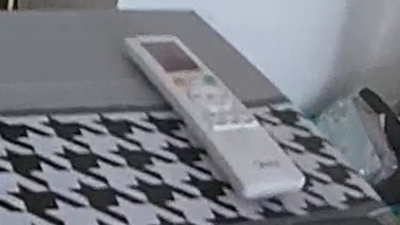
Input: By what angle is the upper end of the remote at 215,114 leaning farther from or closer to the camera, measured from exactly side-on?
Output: Farther by 46°
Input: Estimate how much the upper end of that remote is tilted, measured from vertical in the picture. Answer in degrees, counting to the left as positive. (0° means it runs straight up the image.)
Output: 40
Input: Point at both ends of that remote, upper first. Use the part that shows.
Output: 137,27 and 286,205
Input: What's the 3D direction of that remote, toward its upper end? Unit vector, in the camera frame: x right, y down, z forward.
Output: [-0.47, -0.52, 0.71]
